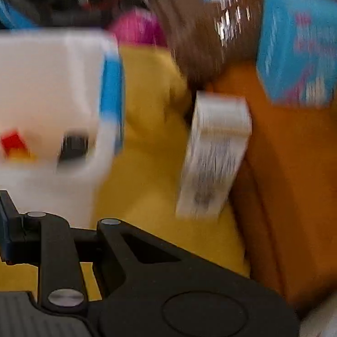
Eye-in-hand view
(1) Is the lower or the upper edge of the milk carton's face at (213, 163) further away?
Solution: the lower edge
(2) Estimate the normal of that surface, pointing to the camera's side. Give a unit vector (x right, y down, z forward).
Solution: [-0.07, 0.71, -0.70]
